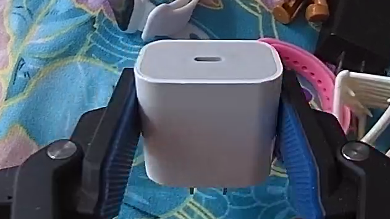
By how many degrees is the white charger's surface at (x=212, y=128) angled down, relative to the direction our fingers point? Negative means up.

1

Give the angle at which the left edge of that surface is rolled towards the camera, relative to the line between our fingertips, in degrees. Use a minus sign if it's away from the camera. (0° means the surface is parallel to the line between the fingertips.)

-3

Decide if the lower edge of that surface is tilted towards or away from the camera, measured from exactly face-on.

away

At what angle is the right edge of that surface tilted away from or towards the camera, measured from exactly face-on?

towards by 1 degree

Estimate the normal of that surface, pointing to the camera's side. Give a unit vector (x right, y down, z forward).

[-0.06, 0.58, -0.81]

